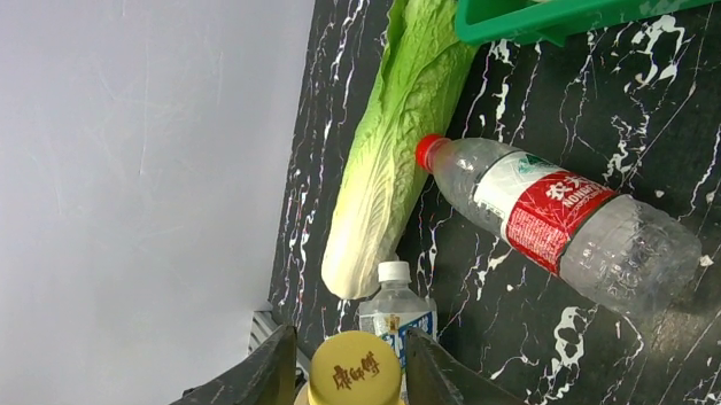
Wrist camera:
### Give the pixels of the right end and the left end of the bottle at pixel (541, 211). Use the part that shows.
(681, 290) and (419, 143)

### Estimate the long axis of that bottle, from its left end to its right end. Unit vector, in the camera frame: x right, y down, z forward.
x=0.47, y=0.40, z=-0.79

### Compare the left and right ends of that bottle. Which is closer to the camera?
right

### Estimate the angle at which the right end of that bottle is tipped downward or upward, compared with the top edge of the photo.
down by 29 degrees

